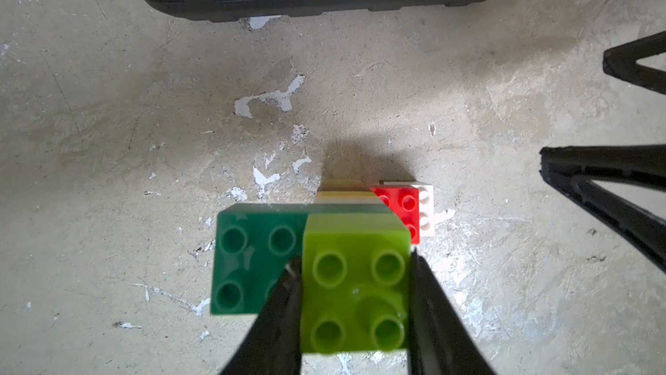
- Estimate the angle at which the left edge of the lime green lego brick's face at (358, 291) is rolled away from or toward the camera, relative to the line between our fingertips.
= Toward by 3°
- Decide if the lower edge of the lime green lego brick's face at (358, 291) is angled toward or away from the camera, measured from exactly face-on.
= Away
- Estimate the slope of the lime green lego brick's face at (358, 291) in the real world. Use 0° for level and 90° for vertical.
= 3°
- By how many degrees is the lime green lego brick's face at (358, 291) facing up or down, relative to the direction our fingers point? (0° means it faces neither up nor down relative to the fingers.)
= Up by 34°
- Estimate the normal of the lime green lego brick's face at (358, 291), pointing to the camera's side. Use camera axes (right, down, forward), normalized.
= (-0.04, 0.13, -0.99)
